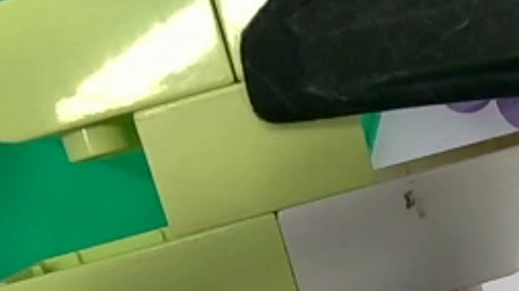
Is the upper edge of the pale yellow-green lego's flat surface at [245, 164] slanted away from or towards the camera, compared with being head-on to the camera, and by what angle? Towards by 3°
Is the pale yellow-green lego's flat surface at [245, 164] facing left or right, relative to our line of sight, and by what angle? Left by 5°
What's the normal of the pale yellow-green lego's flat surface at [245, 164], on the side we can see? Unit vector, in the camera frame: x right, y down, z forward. x=-0.07, y=0.03, z=-1.00
